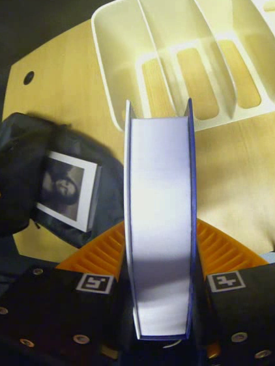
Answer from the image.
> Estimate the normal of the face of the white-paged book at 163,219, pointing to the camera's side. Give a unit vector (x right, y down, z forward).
[-0.09, 0.00, -1.00]
